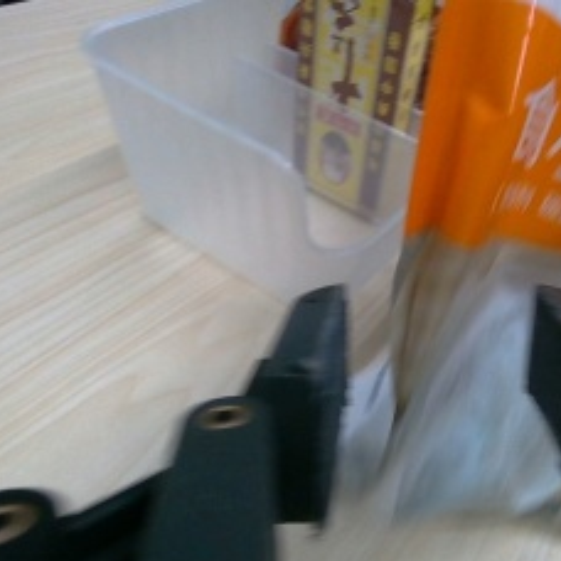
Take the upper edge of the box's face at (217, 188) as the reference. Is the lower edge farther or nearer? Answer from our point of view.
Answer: Farther
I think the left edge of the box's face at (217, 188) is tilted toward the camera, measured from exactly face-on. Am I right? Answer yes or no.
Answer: No
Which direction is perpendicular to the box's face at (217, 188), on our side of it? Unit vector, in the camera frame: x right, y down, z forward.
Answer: x=-0.64, y=0.59, z=-0.49
